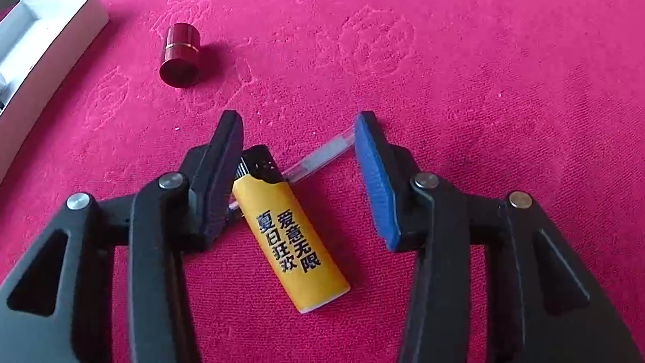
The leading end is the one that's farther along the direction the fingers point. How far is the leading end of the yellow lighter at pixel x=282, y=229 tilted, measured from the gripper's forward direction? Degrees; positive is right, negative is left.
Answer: -30
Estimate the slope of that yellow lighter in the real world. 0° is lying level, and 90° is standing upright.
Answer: 8°
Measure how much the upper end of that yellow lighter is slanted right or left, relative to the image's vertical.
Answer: left by 28°
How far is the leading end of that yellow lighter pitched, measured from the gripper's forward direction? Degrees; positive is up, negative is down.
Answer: 29
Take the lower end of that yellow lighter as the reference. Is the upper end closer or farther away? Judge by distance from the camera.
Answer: farther away
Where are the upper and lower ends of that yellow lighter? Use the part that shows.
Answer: x=243, y=150 and x=326, y=303
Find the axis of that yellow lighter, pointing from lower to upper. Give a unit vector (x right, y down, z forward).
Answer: x=-0.49, y=-0.83, z=0.27
